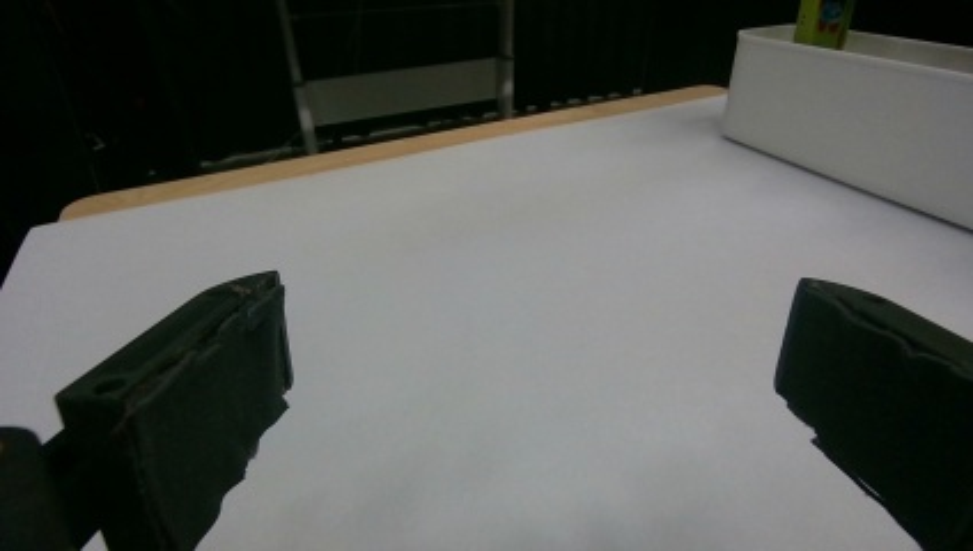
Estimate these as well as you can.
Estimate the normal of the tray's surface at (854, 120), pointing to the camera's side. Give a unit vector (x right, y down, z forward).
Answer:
x=-0.89, y=0.30, z=-0.35
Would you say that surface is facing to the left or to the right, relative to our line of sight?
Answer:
Left
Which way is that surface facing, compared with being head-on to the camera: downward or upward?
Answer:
Down
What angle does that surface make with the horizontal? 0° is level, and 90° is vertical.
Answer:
88°
